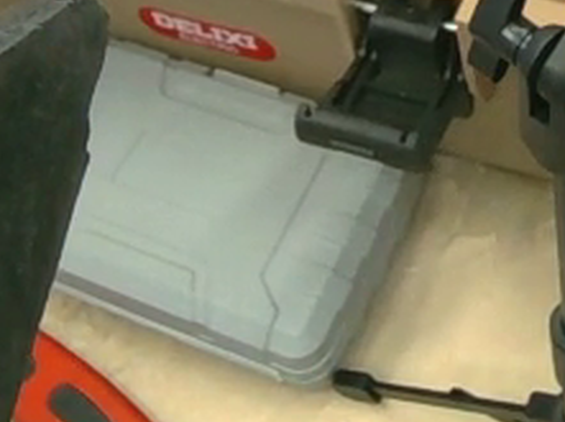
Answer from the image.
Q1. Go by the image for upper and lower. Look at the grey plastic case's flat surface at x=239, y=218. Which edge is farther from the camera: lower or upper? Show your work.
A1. Normal (right, down, forward): [-0.20, -0.46, -0.86]
Result: Upper

